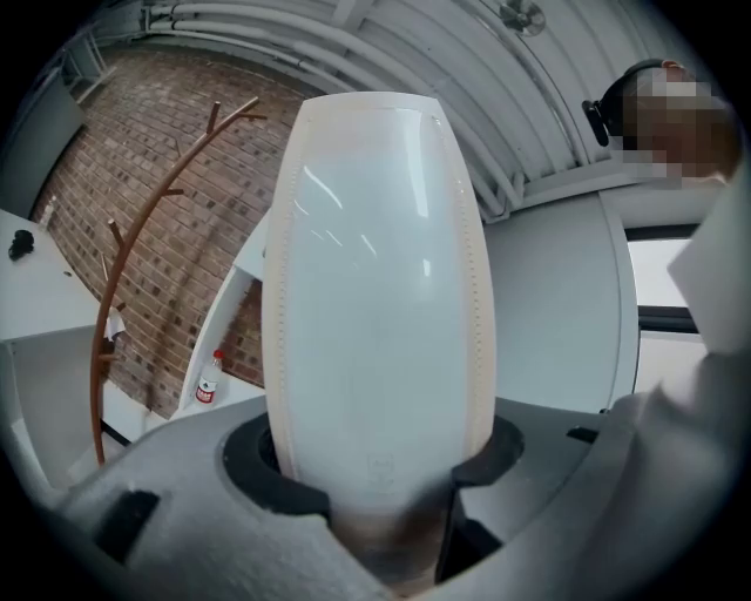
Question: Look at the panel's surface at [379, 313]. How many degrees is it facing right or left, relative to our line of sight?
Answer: 3 deg right

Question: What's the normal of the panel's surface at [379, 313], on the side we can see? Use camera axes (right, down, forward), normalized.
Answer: [0.02, -0.10, -0.99]

